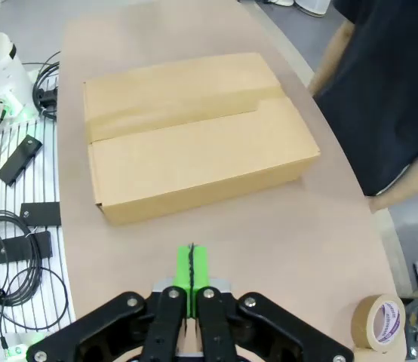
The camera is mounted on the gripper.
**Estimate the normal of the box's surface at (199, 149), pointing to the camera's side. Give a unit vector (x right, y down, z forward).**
(0.14, -0.42, -0.90)

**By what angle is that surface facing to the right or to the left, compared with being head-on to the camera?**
right by 7°

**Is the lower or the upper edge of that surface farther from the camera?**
upper

